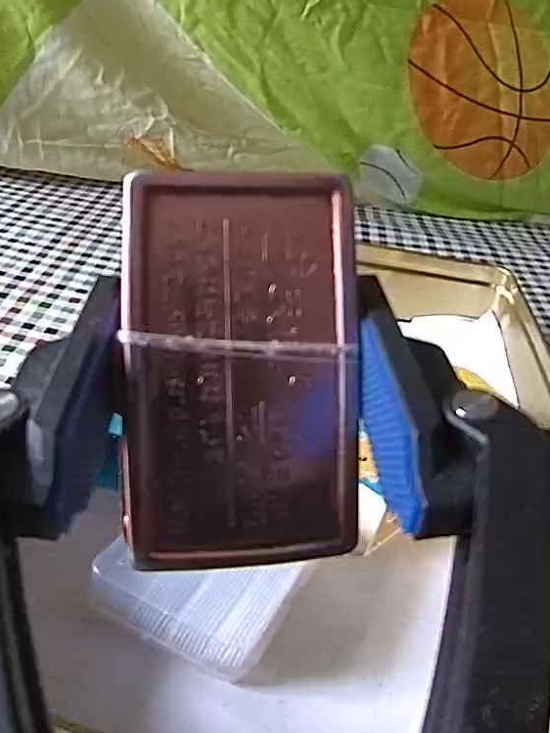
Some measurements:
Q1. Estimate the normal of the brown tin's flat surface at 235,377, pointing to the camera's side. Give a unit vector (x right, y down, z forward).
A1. (0.18, 0.06, -0.98)

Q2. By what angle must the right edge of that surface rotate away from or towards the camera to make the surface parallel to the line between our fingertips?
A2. turn it towards the camera by 6 degrees

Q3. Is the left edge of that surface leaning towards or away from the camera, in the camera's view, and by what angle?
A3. towards the camera by 7 degrees

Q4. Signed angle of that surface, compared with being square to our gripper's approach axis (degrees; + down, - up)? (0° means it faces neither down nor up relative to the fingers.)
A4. -33

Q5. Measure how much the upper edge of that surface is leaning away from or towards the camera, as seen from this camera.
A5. towards the camera by 5 degrees

